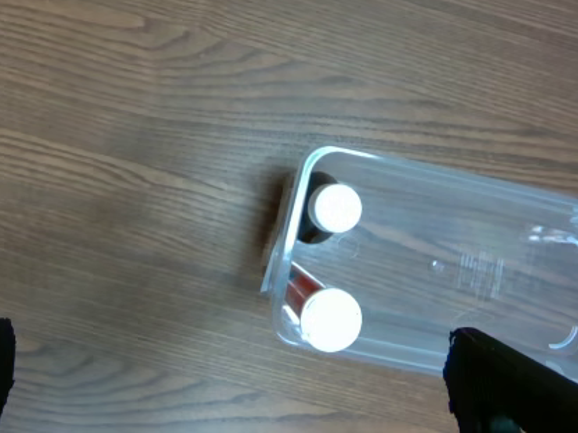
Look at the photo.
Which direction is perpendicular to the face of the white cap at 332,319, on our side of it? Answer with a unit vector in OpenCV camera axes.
x=0.17, y=0.04, z=-0.98
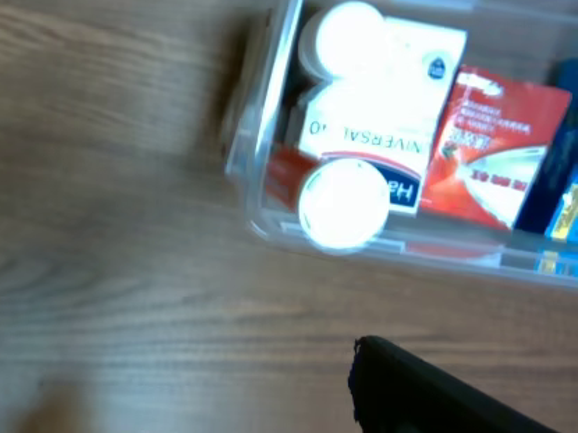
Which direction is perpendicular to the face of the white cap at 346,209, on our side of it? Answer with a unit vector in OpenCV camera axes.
x=0.32, y=0.26, z=-0.91
